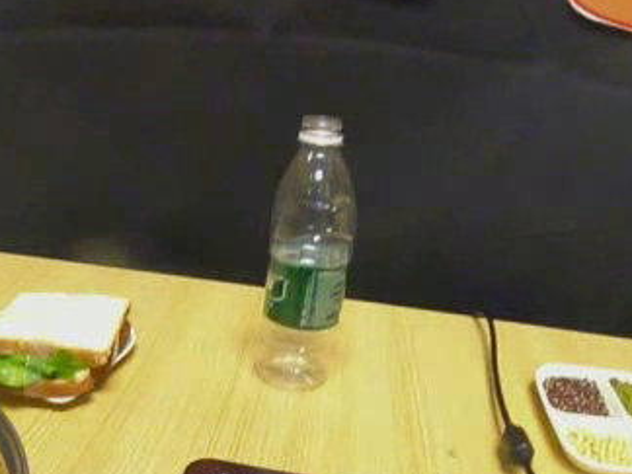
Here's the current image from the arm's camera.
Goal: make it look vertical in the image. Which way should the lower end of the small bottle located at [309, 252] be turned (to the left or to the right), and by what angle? Turn it 8° right.
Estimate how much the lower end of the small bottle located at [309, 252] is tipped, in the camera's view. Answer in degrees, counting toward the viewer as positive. -12
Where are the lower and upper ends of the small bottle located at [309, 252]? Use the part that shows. [285, 387] and [323, 116]
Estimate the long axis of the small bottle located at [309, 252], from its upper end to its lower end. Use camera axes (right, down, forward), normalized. x=-0.13, y=0.98, z=0.17
